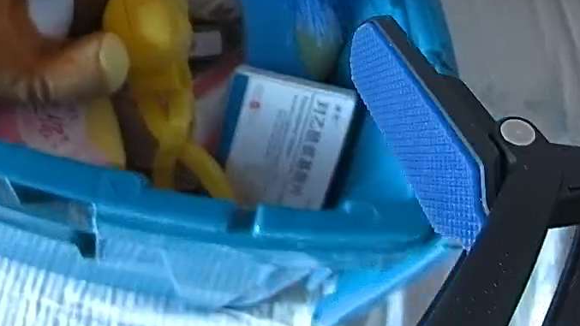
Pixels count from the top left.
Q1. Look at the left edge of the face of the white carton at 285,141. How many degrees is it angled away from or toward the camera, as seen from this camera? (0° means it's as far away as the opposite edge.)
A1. 7° away

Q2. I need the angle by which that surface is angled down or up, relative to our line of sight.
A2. 16° down

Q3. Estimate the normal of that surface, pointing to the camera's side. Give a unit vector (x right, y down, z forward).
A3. (-0.11, 0.30, -0.95)

